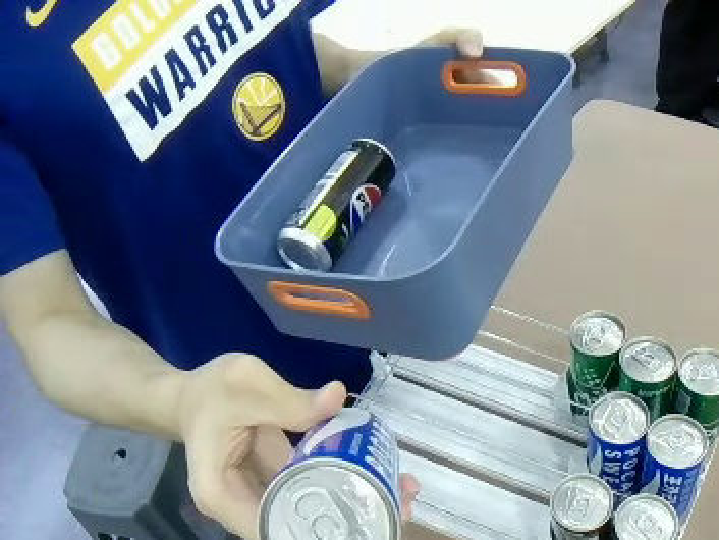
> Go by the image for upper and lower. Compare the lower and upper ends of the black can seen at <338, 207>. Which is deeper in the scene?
upper
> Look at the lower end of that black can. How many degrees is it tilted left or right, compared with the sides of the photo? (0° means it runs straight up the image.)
left by 37°
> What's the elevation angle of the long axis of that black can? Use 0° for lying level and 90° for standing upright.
1°
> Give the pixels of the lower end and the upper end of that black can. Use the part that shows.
<294, 268> and <386, 147>
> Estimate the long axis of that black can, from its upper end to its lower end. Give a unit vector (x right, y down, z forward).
x=-0.47, y=0.71, z=-0.53
